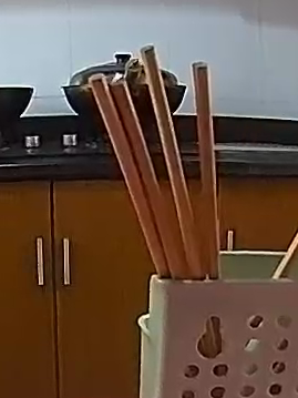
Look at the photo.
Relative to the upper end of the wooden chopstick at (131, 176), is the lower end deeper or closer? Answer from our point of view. Deeper
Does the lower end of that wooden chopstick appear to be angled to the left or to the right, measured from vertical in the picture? Right
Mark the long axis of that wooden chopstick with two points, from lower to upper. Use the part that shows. (165, 278) and (94, 76)
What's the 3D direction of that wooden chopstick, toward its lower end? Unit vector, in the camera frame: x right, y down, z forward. x=0.26, y=0.81, z=0.53
